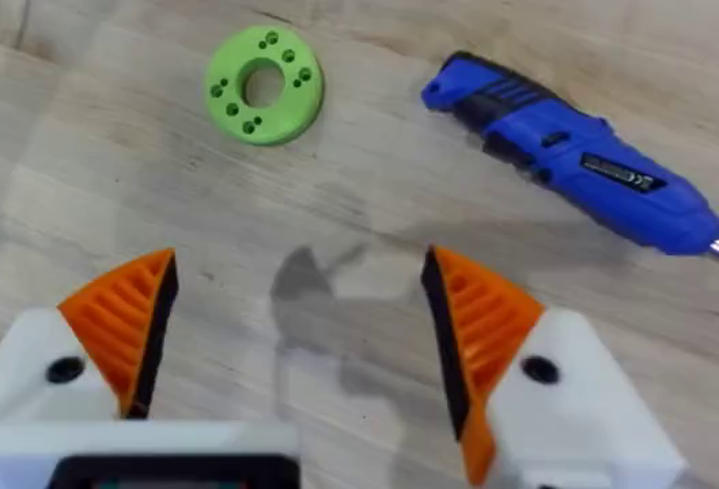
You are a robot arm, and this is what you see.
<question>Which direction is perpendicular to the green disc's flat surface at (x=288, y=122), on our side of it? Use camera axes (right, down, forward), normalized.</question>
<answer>[-0.04, 0.00, -1.00]</answer>
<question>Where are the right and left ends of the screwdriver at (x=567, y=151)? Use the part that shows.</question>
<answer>(x=718, y=254) and (x=440, y=66)</answer>
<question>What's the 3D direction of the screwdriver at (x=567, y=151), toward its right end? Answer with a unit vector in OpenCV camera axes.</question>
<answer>[0.75, 0.64, -0.17]</answer>
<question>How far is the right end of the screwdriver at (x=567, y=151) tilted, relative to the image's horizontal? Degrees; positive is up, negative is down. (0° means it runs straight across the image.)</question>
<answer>-34</answer>
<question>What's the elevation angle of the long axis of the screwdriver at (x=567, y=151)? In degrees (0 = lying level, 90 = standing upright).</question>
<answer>8°.</answer>
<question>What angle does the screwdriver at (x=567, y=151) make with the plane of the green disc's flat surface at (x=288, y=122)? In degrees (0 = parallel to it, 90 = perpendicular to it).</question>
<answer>8°.</answer>
